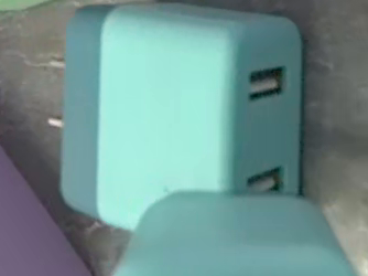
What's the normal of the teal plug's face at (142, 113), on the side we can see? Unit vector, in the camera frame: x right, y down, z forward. [-0.64, 0.17, -0.75]
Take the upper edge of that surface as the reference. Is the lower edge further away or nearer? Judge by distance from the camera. further away
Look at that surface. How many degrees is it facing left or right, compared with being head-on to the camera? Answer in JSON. {"direction": "left", "degrees": 43}
